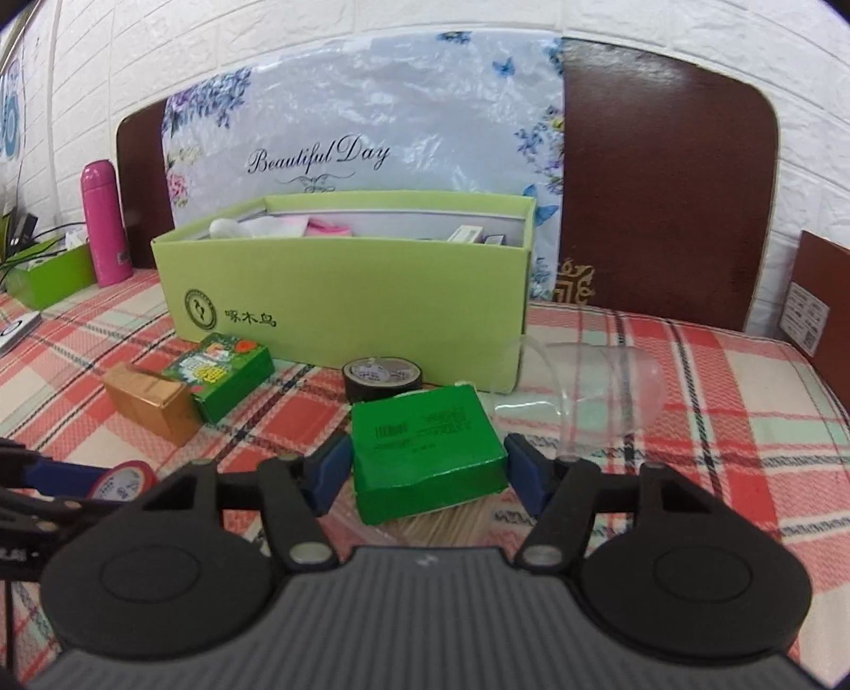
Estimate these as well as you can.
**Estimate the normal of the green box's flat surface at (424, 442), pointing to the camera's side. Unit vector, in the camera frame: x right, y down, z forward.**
[-0.09, -0.84, -0.53]

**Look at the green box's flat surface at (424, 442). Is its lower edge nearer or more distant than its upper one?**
nearer

